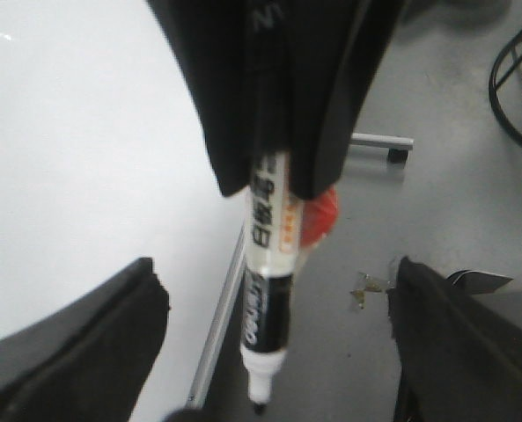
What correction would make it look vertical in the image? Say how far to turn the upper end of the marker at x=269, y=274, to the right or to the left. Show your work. Ends: upper x=275, y=152; lower x=262, y=413
Result: Turn it left by 3 degrees
